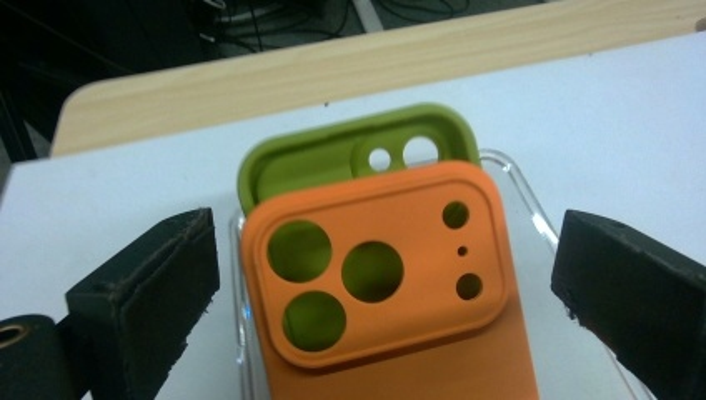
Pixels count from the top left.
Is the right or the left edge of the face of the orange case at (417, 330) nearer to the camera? left
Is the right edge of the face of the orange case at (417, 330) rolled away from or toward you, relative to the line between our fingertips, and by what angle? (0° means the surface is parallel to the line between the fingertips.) away by 6 deg
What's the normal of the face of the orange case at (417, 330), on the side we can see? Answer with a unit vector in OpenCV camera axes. x=0.10, y=0.00, z=-1.00
